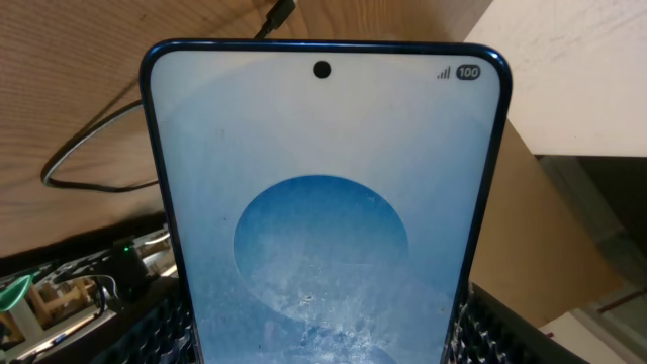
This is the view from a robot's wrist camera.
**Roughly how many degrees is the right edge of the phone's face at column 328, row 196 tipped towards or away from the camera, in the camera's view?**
2 degrees towards

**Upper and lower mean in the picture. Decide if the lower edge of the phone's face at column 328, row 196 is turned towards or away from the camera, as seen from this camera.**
Away

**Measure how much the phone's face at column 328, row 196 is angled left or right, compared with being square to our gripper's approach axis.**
2 degrees left

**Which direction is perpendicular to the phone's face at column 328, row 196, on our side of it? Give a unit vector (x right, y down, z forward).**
(-0.04, 0.36, -0.93)

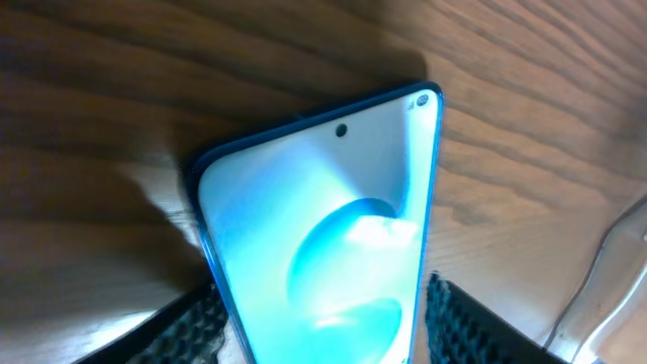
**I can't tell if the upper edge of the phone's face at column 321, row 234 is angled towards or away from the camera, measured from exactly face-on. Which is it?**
Towards

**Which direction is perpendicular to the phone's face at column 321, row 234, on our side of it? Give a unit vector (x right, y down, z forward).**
(0.46, 0.41, -0.78)

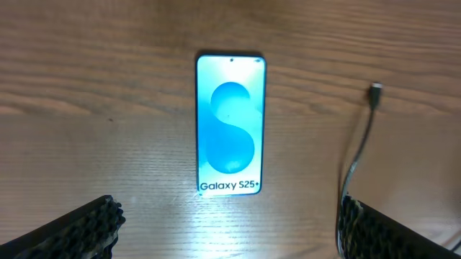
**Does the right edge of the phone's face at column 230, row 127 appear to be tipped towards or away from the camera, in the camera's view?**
Away

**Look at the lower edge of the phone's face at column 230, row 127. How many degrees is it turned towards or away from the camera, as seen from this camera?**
11 degrees away

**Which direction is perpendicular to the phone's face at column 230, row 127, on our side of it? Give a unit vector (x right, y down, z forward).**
(0.15, 0.19, -0.97)

